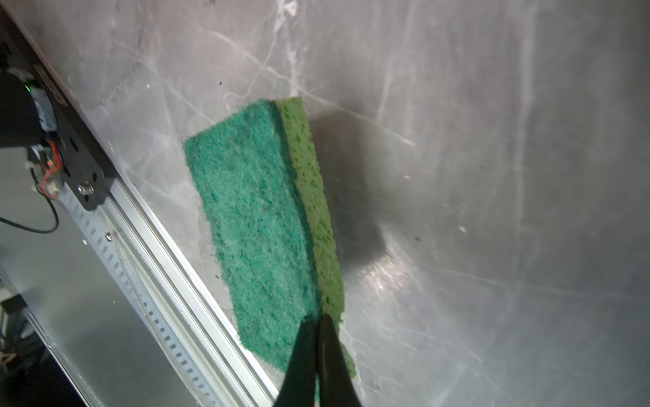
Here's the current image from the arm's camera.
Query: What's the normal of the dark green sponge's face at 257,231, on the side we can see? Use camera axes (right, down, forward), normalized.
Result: [-0.50, 0.26, -0.83]
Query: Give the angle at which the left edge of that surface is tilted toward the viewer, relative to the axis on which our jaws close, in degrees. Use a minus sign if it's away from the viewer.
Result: -32
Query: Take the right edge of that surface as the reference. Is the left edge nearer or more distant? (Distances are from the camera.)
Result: More distant.
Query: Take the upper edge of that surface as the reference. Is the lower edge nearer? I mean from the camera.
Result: No.
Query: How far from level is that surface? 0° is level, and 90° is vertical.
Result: 9°.
